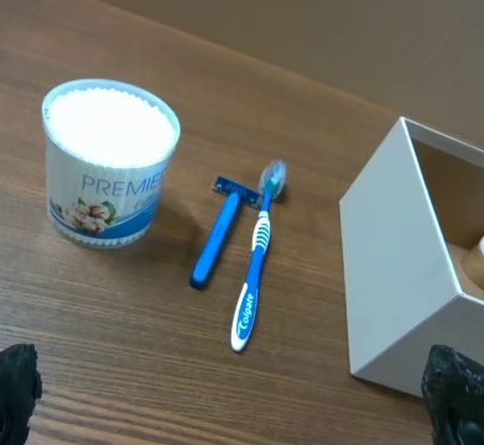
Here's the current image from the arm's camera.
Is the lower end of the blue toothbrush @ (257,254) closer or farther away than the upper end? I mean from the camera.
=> closer
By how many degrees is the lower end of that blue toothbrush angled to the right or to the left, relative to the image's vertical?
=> left by 11 degrees
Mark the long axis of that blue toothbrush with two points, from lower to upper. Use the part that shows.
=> (238,352) and (275,159)
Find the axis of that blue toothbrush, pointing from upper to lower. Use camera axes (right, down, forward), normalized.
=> x=-0.17, y=0.68, z=-0.71
